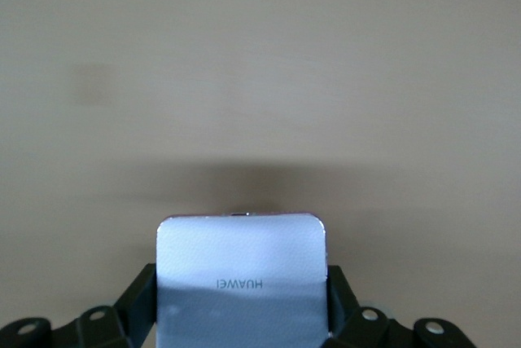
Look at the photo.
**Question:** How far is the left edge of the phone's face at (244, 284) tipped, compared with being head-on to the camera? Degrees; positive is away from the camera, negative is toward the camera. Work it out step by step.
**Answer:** Normal (right, down, forward): [-0.03, -0.06, -1.00]
Result: 5

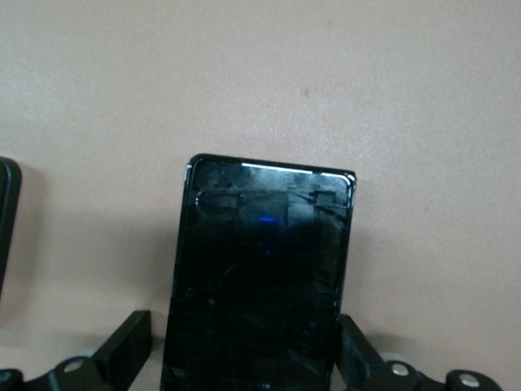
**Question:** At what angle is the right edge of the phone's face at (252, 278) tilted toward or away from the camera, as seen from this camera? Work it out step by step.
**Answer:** Normal (right, down, forward): [-0.03, 0.00, -1.00]
Result: 3° toward the camera

